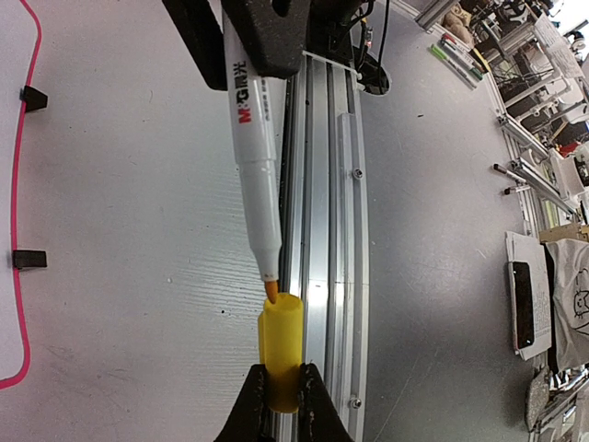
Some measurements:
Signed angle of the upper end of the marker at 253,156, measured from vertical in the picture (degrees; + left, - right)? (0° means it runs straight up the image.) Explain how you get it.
Ends: upper 235,10; lower 275,302
Result: 8

